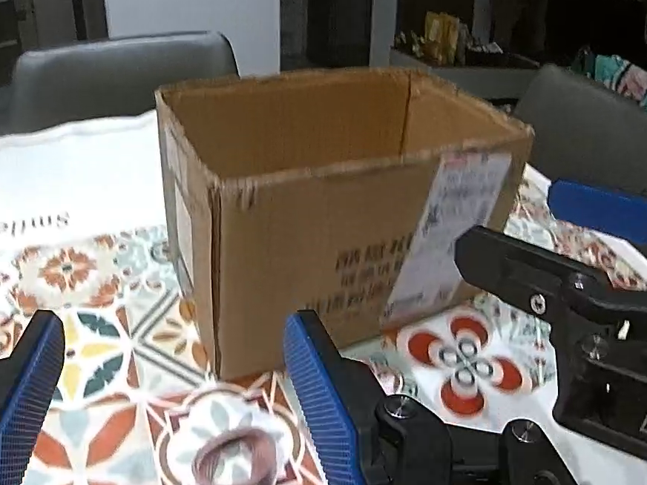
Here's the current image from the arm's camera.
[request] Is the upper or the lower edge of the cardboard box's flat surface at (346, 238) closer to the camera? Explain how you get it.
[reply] Normal (right, down, forward): (0.46, 0.58, -0.67)
Result: The upper edge
